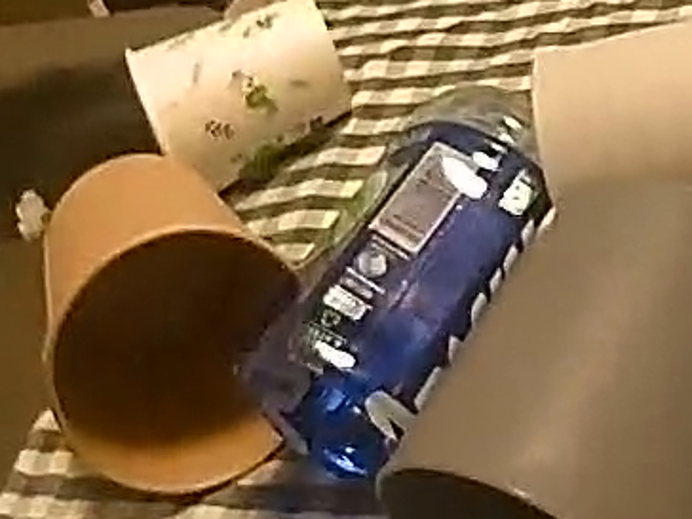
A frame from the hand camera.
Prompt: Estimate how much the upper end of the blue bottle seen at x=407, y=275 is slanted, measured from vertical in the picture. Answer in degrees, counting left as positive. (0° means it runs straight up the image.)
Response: -32

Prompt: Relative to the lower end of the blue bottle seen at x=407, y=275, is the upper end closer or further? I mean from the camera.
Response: further

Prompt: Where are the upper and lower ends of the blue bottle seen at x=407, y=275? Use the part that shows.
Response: x=521, y=100 and x=300, y=454

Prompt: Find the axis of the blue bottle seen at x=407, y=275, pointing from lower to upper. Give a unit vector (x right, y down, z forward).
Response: x=0.52, y=-0.75, z=0.41

